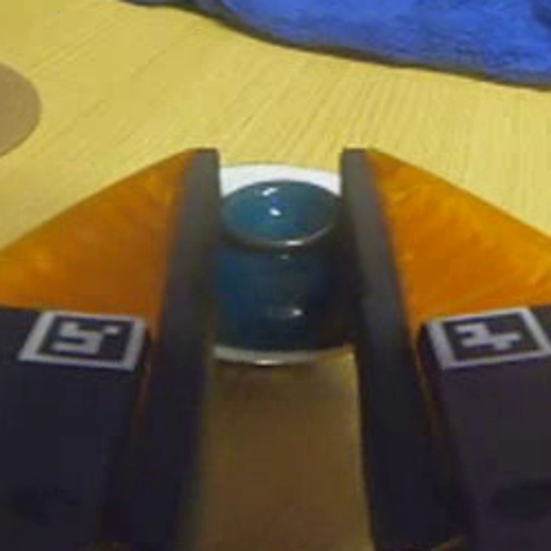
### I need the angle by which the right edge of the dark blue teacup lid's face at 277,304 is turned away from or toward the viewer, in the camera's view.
2 degrees toward

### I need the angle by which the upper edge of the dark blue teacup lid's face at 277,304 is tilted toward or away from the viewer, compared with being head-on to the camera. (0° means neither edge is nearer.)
4 degrees toward

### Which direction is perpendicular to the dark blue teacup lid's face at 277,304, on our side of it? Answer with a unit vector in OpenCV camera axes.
[-0.04, 0.03, -1.00]

